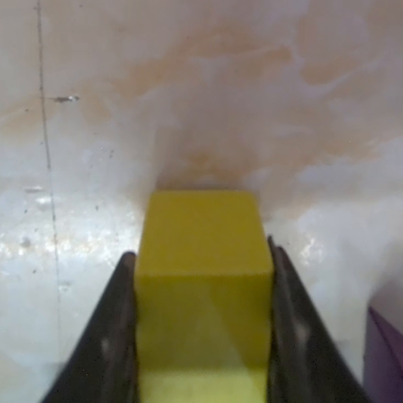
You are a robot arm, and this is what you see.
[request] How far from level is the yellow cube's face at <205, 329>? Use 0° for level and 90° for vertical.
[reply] 6°
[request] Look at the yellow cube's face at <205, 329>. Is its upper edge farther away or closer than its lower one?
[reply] closer
